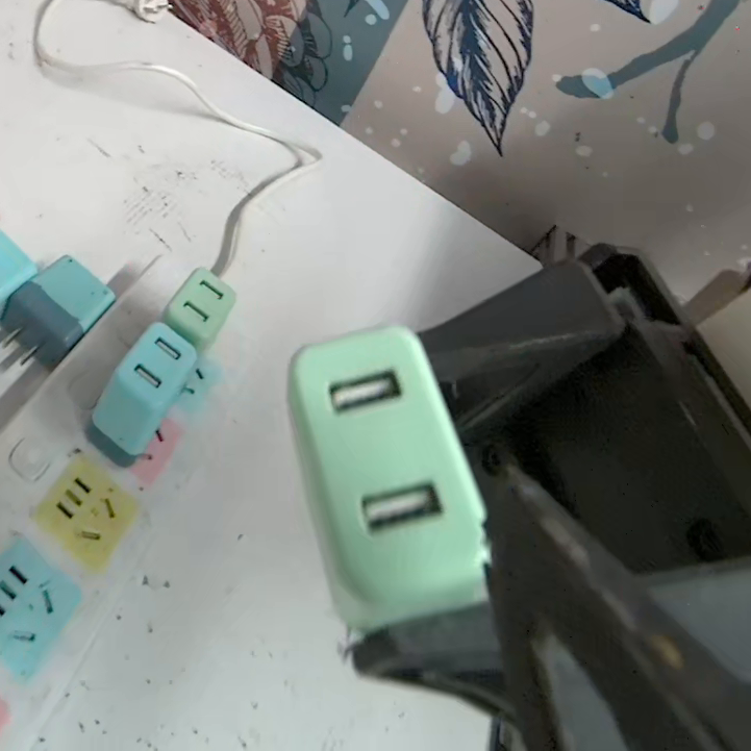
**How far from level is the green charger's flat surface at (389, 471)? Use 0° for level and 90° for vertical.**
36°

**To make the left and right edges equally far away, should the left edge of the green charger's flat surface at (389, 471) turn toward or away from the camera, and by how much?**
turn it 3° away from the camera

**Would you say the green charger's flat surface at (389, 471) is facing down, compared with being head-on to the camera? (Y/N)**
N

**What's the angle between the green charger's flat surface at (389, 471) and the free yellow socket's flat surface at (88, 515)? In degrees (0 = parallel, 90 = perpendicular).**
36°

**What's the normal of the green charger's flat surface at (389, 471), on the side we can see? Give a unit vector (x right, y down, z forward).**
[0.04, -0.27, -0.96]

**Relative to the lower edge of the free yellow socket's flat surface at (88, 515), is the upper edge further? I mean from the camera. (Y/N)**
Y

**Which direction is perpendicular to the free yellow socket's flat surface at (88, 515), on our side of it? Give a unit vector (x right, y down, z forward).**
[0.50, -0.56, -0.66]

